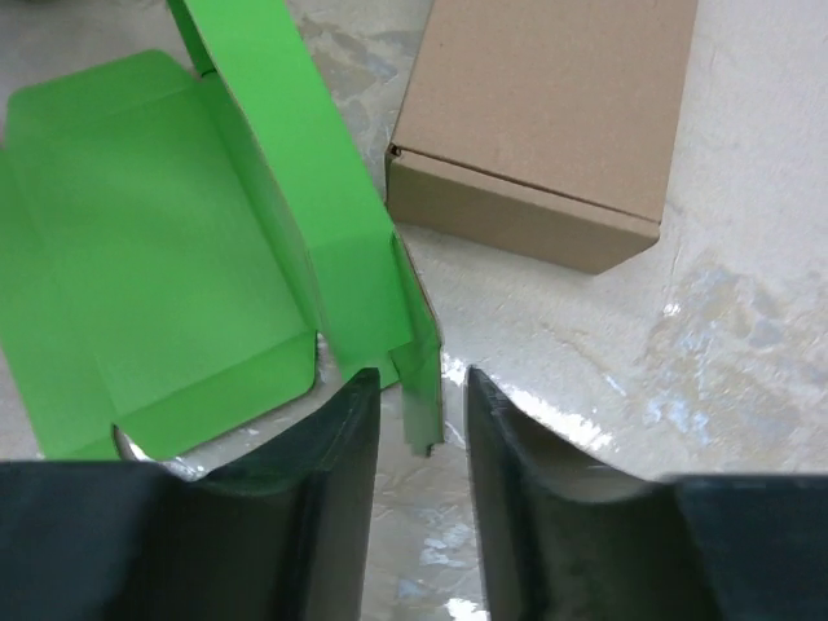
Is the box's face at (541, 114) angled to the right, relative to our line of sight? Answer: Yes.
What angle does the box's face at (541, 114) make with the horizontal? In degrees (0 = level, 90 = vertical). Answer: 1 degree.
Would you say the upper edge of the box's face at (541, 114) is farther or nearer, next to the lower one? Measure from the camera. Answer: Farther.
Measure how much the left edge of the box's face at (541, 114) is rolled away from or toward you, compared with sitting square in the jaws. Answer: 6 degrees toward me.
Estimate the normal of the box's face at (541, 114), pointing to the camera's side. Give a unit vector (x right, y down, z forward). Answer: (0.08, -0.18, -0.98)
